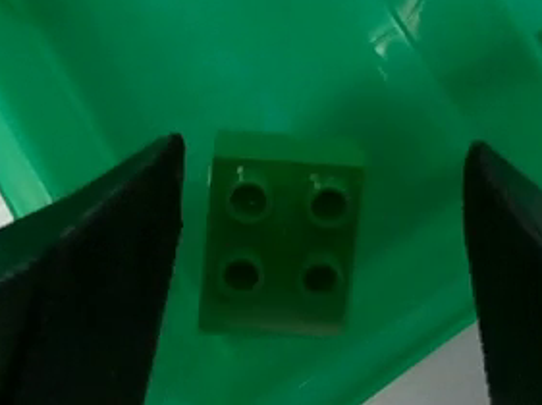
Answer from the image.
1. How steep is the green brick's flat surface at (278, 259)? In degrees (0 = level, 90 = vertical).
15 degrees
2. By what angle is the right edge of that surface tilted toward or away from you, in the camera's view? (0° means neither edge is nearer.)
Away by 5 degrees
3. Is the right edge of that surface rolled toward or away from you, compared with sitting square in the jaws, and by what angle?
Away by 10 degrees
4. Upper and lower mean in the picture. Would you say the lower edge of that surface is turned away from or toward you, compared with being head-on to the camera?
Away
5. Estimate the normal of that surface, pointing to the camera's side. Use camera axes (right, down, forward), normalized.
x=0.06, y=0.30, z=-0.95
